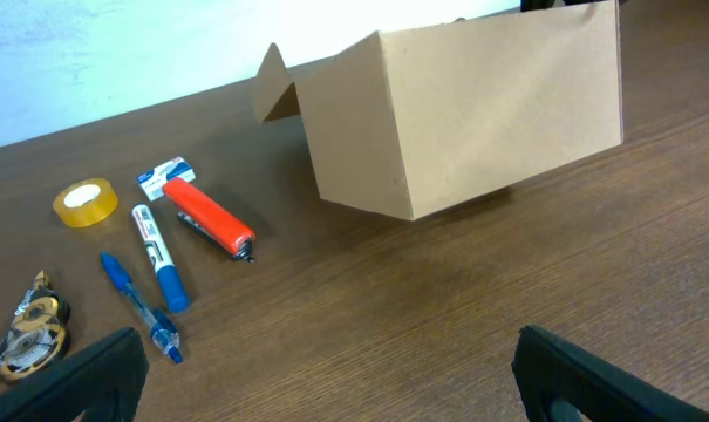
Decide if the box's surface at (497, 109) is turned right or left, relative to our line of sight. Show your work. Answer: Normal (right, down, forward): [0.42, 0.17, -0.89]
Result: Right
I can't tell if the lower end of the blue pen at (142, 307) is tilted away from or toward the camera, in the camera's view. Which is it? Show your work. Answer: Ends: lower (183, 359); upper (100, 253)
Axis, upper to lower (right, down, forward): [0.75, 0.43, -0.51]
Result: Toward the camera
